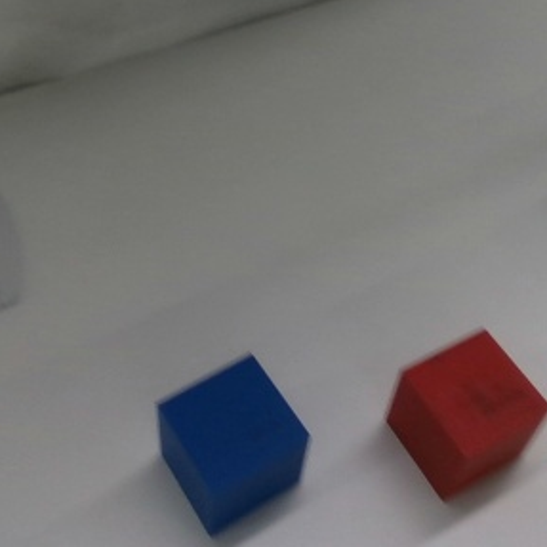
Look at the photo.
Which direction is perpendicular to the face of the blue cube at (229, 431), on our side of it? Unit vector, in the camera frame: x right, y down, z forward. x=0.02, y=-0.53, z=-0.85
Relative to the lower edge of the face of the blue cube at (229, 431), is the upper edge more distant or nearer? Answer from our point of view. more distant
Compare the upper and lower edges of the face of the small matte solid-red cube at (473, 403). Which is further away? the upper edge
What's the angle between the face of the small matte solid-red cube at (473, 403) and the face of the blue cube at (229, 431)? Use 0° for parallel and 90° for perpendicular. 2°
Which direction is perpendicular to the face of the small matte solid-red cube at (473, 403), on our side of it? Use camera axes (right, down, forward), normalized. x=0.03, y=-0.55, z=-0.84
